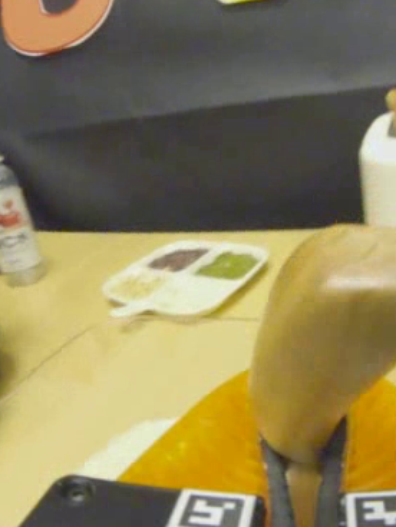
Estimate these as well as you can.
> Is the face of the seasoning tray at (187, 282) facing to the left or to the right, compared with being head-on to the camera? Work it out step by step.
Normal (right, down, forward): [-0.20, -0.89, -0.42]
Result: Left
